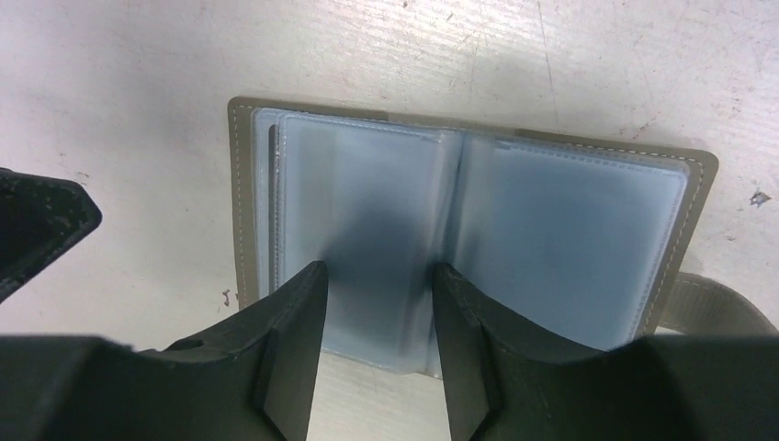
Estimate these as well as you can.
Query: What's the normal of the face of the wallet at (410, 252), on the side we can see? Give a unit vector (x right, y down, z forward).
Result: (-0.30, 0.31, -0.90)
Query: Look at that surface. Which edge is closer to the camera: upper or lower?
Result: Upper.
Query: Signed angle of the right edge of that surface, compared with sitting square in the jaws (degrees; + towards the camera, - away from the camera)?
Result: 18
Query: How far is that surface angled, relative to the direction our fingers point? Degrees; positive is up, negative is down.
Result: 31
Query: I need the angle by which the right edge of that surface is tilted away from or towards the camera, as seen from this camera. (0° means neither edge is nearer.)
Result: 16 deg towards.
